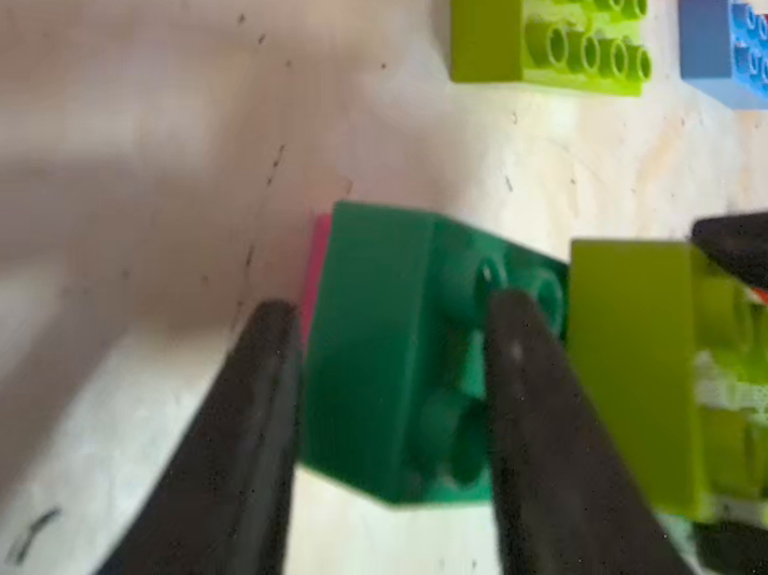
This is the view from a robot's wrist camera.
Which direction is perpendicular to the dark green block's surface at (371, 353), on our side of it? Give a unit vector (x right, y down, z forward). [-0.56, -0.11, -0.82]
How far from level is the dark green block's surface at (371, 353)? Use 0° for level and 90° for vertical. 85 degrees
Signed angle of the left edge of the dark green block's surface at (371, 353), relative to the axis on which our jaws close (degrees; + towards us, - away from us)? -34
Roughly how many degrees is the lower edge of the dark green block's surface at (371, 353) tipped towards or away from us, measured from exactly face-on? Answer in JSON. {"direction": "towards", "degrees": 4}
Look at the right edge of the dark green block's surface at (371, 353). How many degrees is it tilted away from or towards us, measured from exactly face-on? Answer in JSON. {"direction": "towards", "degrees": 35}
